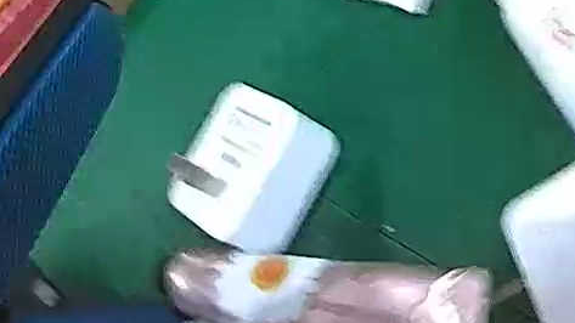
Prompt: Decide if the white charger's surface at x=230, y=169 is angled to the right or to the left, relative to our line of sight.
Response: Left

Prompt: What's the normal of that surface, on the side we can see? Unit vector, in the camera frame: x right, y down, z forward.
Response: x=-0.66, y=-0.34, z=-0.67

